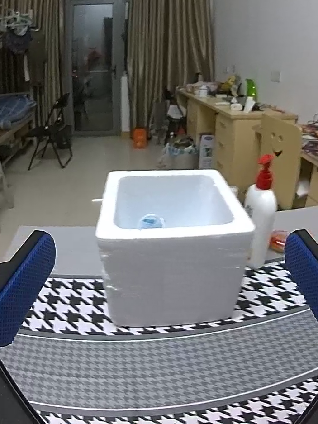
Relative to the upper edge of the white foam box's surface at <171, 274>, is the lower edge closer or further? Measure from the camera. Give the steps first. Normal (right, down, forward): (0.08, 0.52, -0.85)
Result: Further
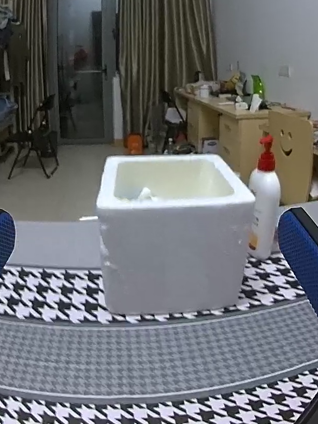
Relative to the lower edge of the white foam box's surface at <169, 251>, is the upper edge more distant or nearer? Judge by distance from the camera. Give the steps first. Normal (right, down, forward): (0.09, 0.46, -0.89)
Result: Nearer
